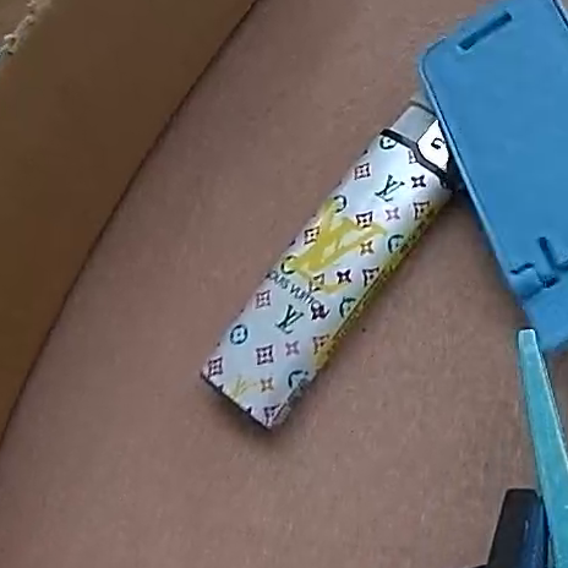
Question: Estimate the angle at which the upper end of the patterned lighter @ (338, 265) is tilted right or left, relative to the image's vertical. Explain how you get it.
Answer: Ends: upper (446, 125); lower (237, 410)
Result: right by 36°

